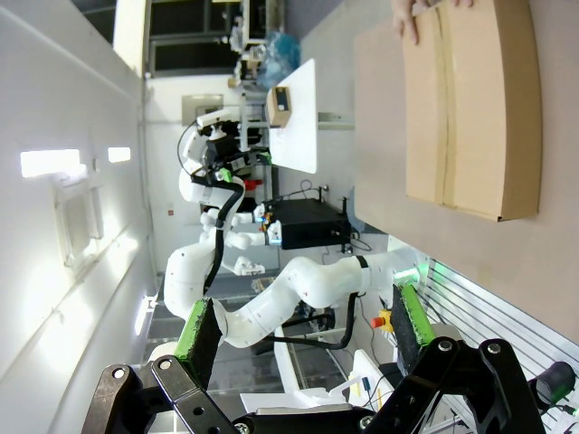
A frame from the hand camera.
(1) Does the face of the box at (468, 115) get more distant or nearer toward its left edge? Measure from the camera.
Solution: More distant.
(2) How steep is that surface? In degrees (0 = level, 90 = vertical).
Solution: 1 degree.
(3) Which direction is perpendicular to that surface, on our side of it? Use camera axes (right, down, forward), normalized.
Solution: x=-0.97, y=0.07, z=-0.24
